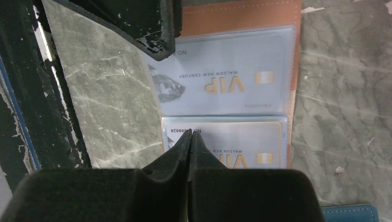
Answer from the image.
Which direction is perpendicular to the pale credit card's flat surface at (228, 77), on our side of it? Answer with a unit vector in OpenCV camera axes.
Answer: [-0.19, 0.37, -0.91]
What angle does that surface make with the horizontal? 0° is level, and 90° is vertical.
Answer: 8 degrees
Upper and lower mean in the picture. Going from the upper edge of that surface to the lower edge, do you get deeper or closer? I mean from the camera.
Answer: Deeper
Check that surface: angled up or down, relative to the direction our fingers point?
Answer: Up
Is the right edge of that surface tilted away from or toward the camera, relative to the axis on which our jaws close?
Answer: Toward the camera
